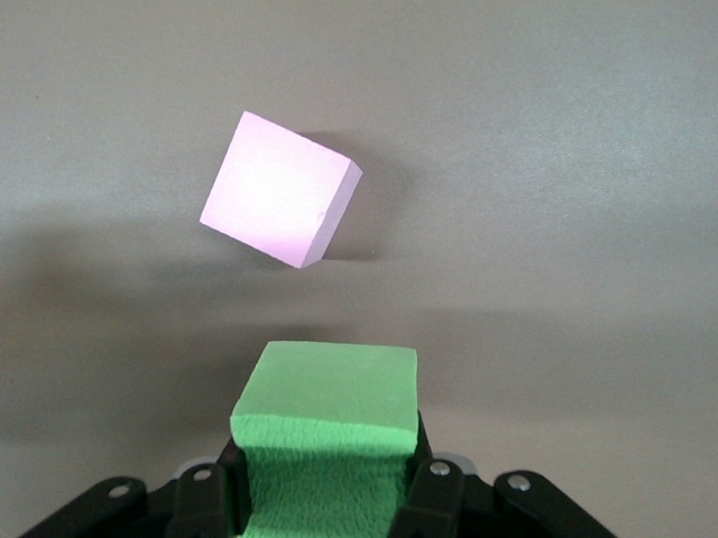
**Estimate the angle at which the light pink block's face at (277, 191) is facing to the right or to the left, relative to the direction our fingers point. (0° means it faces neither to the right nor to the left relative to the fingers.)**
To the left by 6 degrees.

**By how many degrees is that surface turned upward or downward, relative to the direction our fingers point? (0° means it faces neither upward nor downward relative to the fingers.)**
Downward by 1 degree.

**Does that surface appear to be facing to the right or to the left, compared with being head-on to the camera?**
To the left.

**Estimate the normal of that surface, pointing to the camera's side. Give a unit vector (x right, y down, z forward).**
[-0.10, 0.12, -0.99]

